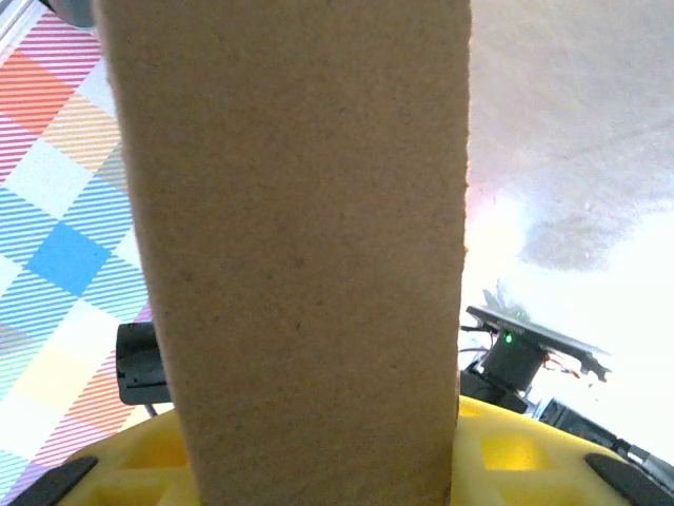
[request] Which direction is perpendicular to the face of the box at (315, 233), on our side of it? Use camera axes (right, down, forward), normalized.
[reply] x=0.21, y=0.24, z=-0.95
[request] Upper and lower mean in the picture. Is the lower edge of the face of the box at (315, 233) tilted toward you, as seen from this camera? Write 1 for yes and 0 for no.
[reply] 0
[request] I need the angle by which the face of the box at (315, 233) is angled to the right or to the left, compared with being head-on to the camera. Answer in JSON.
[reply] {"direction": "right", "degrees": 9}
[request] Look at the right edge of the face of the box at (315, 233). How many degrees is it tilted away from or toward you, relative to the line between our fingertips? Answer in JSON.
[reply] {"direction": "away", "degrees": 12}
